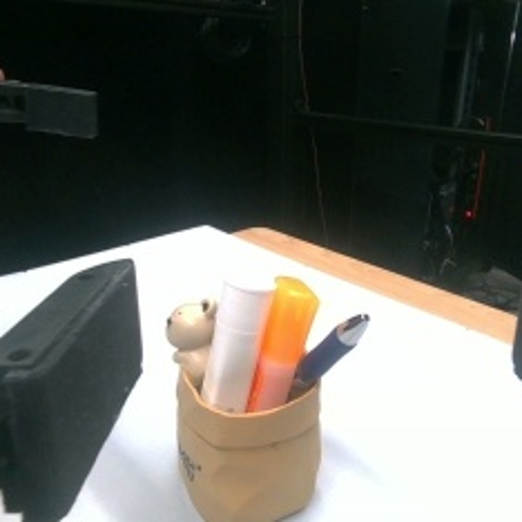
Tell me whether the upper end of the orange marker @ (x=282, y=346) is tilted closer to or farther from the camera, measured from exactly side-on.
closer
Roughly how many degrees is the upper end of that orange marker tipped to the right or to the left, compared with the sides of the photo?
right by 16 deg
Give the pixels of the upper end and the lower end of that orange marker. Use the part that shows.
(x=301, y=280) and (x=261, y=416)
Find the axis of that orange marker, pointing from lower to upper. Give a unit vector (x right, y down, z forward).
x=0.25, y=-0.94, z=-0.23
